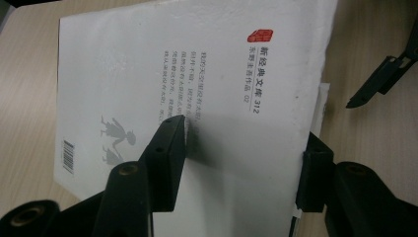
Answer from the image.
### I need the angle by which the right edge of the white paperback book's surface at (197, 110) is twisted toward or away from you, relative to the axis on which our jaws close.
Toward by 31°

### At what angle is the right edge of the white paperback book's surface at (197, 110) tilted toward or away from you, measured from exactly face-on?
Toward by 34°

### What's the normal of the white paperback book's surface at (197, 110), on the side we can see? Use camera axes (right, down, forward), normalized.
[-0.52, 0.02, -0.85]

